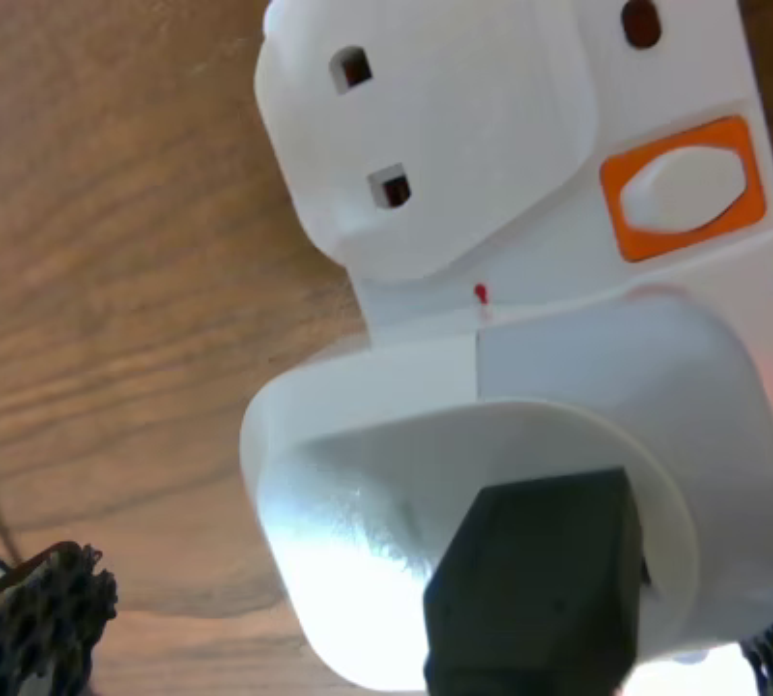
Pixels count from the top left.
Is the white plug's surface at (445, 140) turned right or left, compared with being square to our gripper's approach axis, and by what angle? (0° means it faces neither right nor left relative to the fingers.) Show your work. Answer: Normal (right, down, forward): x=-0.30, y=0.25, z=-0.92
Fingers: x=0.01, y=-0.42, z=0.91
Result: 17 deg left
